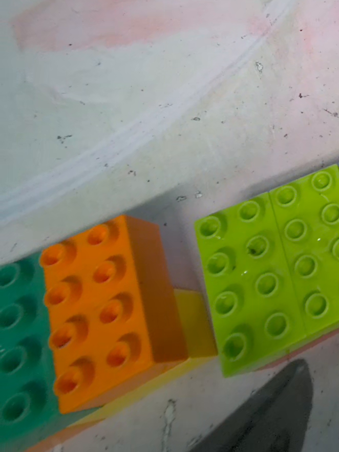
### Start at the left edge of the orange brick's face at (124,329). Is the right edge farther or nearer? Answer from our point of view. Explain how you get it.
Normal (right, down, forward): [-0.60, -0.25, -0.76]
Result: nearer

